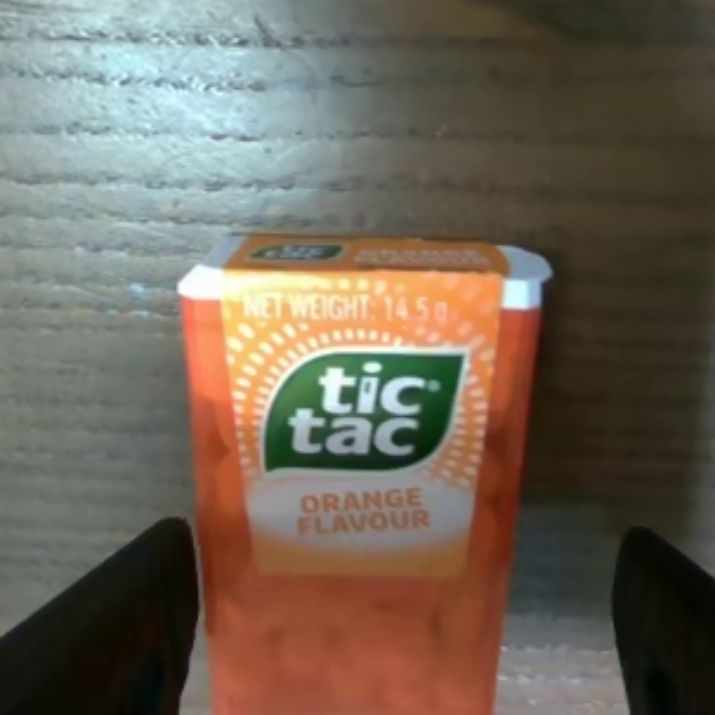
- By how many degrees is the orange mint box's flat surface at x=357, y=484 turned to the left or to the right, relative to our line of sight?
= 4° left
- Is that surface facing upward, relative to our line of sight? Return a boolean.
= false
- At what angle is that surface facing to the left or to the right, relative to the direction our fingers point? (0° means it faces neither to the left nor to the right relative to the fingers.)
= 2° right
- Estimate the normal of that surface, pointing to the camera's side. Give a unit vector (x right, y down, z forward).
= x=-0.07, y=0.38, z=-0.92
